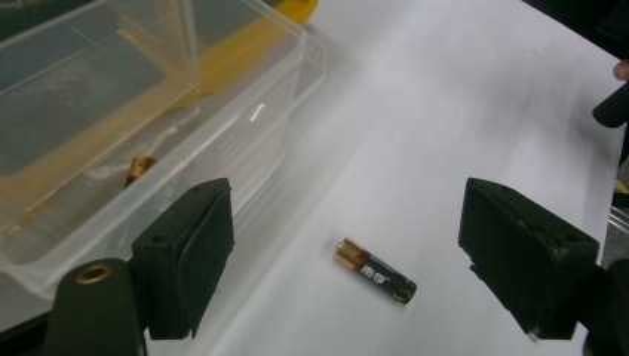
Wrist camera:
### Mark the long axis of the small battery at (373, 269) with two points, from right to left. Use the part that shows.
(413, 295) and (337, 245)

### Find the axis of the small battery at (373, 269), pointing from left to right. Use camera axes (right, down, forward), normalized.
x=0.84, y=0.52, z=-0.16

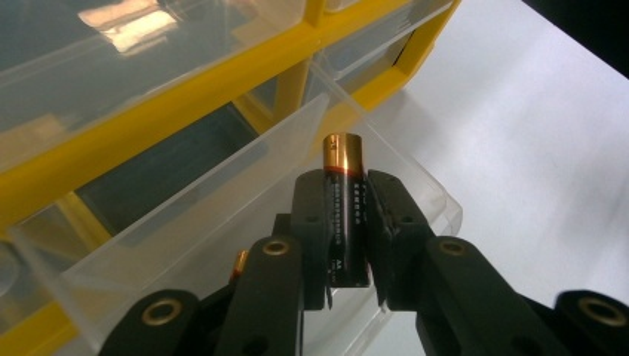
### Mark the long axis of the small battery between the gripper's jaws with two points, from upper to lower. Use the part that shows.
(342, 133) and (350, 287)

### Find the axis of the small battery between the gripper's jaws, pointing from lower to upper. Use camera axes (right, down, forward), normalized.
x=-0.04, y=-0.99, z=0.16

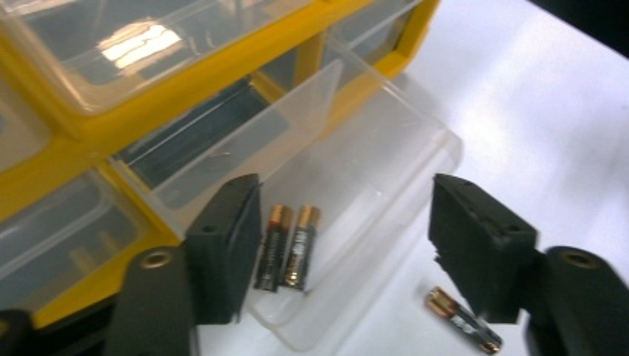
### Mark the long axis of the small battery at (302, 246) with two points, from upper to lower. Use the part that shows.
(312, 206) and (291, 288)

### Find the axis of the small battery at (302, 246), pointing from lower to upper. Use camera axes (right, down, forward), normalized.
x=0.22, y=-0.87, z=0.45

